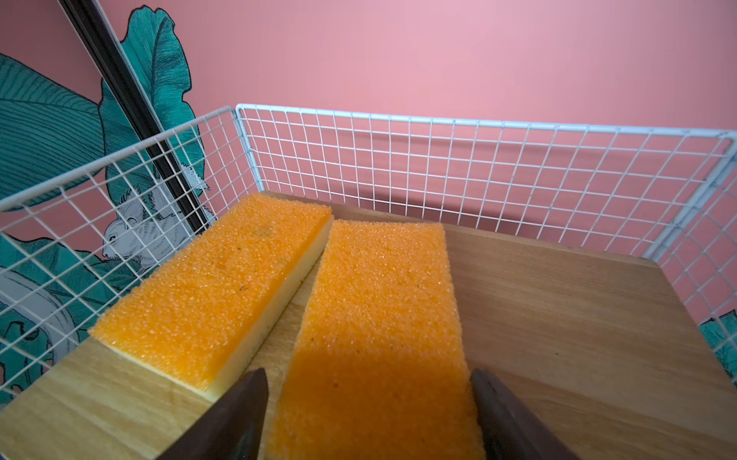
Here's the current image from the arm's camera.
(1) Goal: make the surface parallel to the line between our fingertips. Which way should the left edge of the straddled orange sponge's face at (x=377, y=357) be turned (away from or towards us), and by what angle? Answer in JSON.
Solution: {"turn": "towards", "degrees": 2}
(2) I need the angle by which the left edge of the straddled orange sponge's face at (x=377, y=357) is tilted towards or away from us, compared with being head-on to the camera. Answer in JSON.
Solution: {"direction": "none", "degrees": 0}
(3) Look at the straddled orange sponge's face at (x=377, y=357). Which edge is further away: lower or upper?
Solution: upper
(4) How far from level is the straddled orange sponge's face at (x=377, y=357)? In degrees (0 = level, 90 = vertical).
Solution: 1 degree
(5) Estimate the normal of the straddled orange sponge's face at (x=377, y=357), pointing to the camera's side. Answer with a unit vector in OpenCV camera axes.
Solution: [-0.03, -0.79, -0.61]
